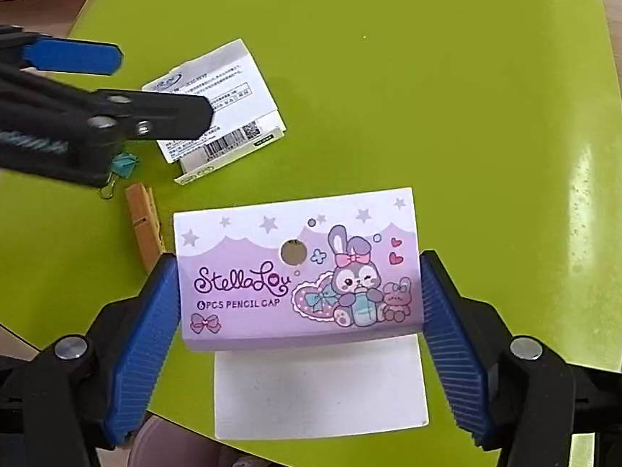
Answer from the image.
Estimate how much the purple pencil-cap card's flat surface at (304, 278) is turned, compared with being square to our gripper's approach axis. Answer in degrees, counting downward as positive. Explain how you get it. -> Normal (right, down, forward): x=-0.07, y=-0.11, z=-0.99
Fingers: x=-0.04, y=-0.43, z=0.90
Result: -32
